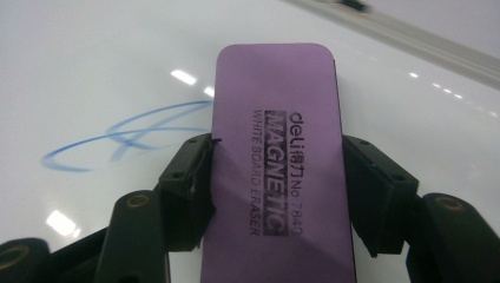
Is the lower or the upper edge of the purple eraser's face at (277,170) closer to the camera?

the lower edge

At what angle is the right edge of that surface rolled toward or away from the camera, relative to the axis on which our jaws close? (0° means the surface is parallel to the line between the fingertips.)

toward the camera by 4°

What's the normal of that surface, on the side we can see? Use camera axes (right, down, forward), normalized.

(-0.06, -0.26, -0.96)

